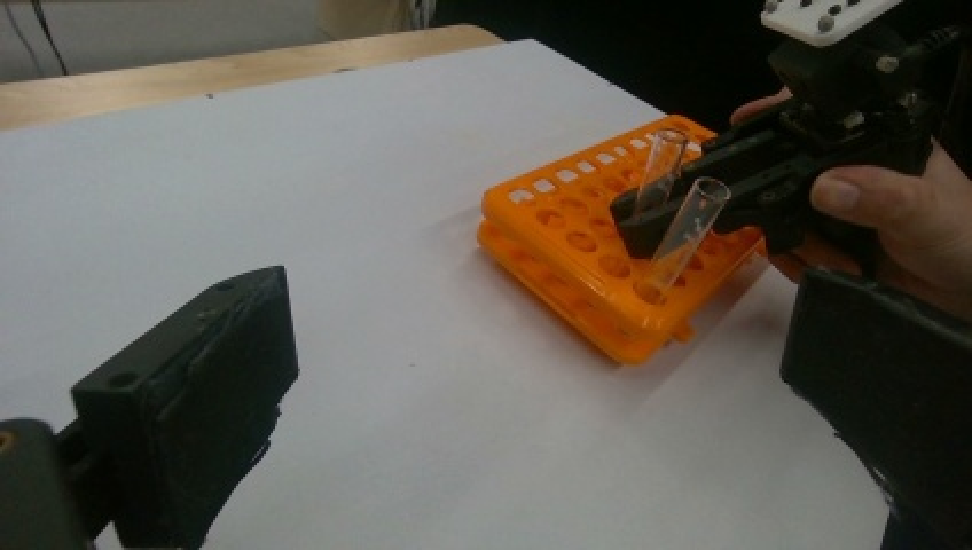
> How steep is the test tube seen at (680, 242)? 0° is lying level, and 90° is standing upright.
84°
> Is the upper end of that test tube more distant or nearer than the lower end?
nearer
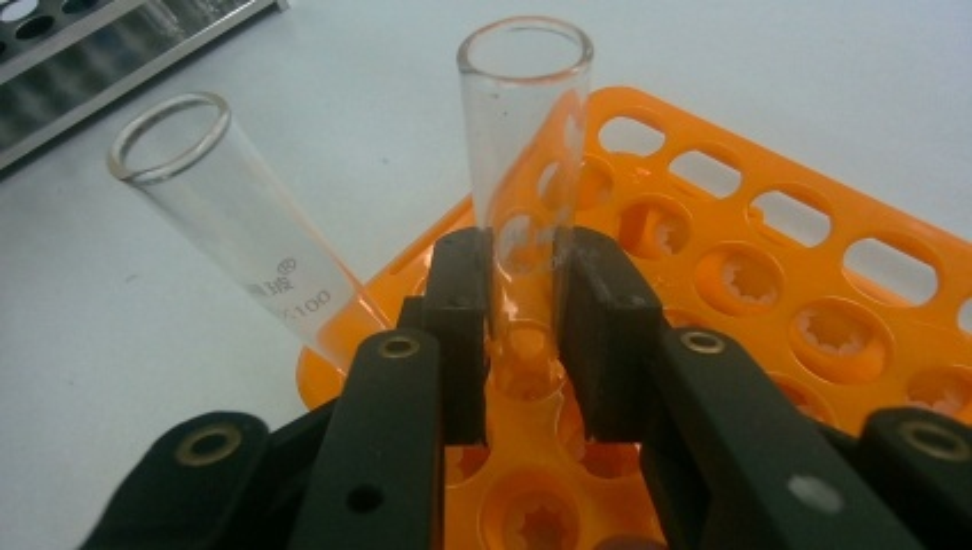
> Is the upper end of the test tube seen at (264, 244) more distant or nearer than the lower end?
nearer
